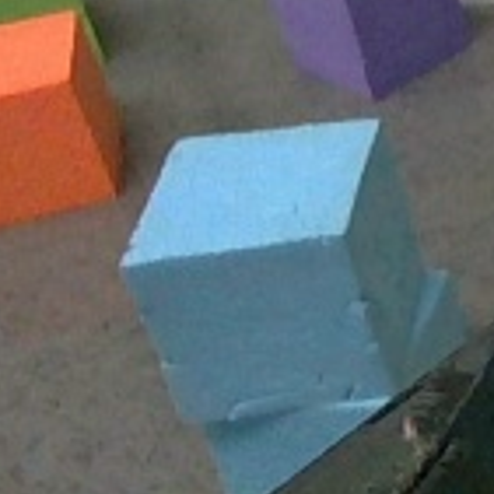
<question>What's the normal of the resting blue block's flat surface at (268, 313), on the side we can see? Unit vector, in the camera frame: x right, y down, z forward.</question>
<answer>[-0.26, 0.60, -0.76]</answer>
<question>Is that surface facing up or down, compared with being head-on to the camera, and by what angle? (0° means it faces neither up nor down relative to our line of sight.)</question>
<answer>41° down</answer>
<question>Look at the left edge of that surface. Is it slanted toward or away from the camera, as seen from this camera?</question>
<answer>away from the camera</answer>
